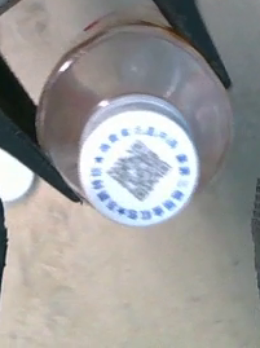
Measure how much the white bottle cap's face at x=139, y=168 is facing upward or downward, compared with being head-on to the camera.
19 degrees downward
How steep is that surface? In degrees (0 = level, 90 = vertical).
34 degrees
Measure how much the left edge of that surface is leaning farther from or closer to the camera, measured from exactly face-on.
1 degree closer to the camera
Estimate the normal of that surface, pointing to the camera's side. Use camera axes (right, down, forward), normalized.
[0.00, 0.34, -0.94]
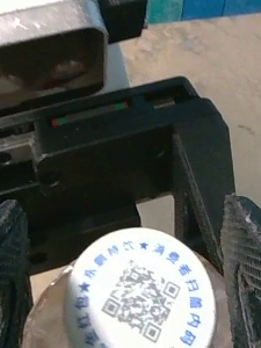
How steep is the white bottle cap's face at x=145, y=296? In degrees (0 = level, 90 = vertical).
8 degrees
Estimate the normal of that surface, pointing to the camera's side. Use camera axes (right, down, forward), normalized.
[-0.01, -0.53, -0.85]
